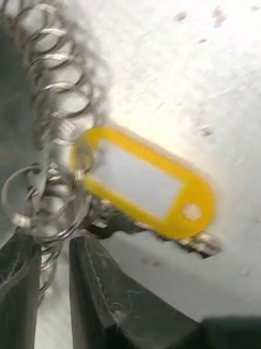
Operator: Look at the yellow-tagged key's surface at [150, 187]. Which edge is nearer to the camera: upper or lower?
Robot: The upper edge.
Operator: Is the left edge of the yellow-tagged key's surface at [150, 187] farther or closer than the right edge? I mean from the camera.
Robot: Farther.
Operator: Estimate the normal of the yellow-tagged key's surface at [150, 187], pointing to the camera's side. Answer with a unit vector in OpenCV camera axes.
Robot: [-0.34, 0.15, -0.93]
